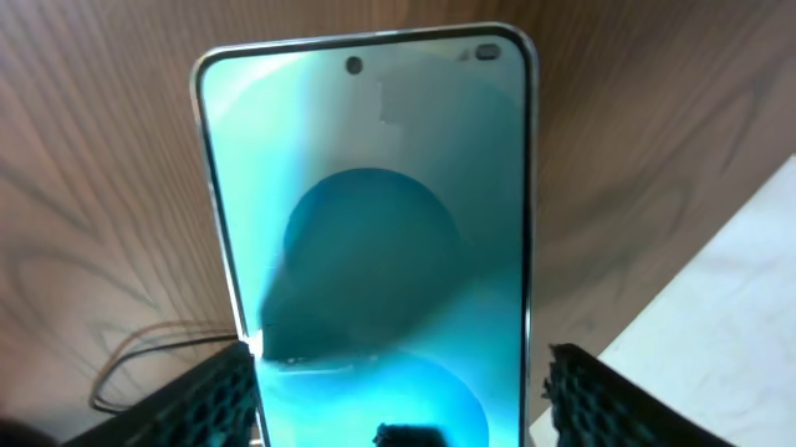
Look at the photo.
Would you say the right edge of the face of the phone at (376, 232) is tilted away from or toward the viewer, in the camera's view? Toward the viewer
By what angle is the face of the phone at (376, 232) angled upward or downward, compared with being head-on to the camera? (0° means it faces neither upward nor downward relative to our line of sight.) Downward by 18°
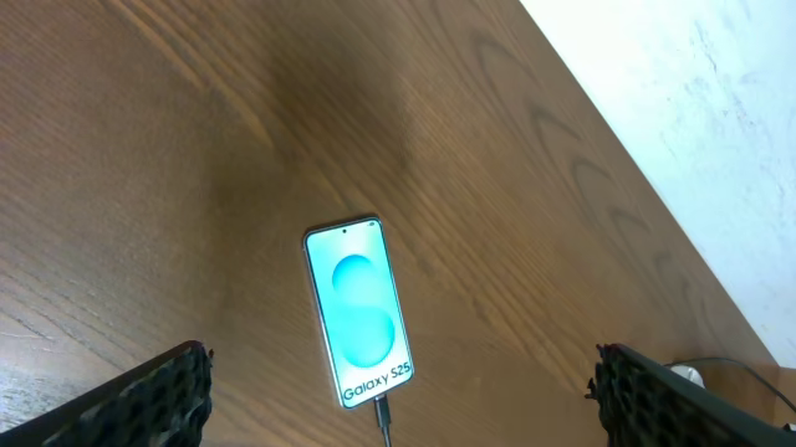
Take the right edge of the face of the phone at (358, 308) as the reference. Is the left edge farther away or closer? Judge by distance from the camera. Closer
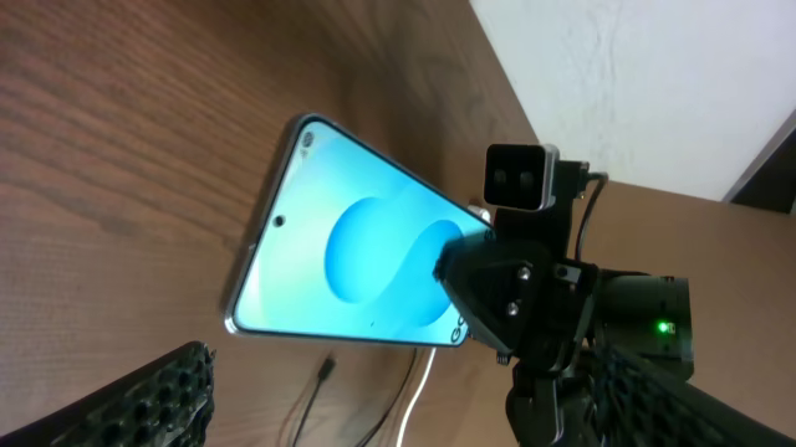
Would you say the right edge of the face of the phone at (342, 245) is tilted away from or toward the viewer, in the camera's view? Away from the viewer
